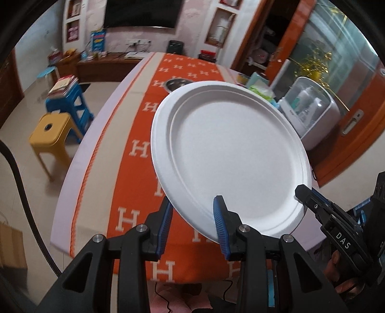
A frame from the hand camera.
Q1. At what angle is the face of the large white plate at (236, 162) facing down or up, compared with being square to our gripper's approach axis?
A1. 41° up

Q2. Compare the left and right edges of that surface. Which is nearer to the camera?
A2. Left

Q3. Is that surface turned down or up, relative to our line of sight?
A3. Up

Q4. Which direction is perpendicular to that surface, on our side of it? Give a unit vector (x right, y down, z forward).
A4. [0.23, -0.45, -0.86]

